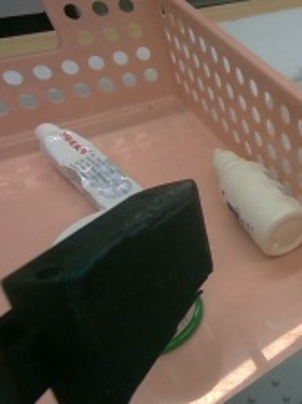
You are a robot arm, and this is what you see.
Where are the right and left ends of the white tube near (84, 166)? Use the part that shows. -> (123, 202) and (40, 125)
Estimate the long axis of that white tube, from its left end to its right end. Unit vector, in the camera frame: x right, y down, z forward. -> x=0.51, y=0.53, z=-0.68
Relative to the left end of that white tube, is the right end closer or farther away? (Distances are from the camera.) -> closer
